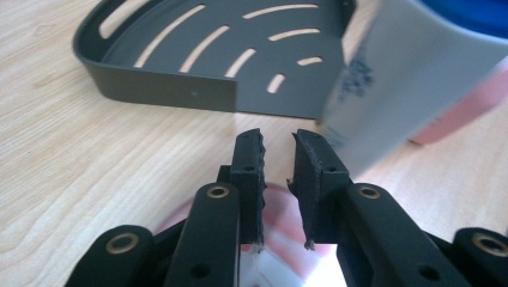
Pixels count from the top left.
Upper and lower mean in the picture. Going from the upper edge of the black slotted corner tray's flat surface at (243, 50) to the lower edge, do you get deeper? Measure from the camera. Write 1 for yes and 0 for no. 0
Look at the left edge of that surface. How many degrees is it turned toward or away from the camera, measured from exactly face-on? Toward by 4°
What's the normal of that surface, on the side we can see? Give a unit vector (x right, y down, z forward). x=0.08, y=-0.45, z=-0.89
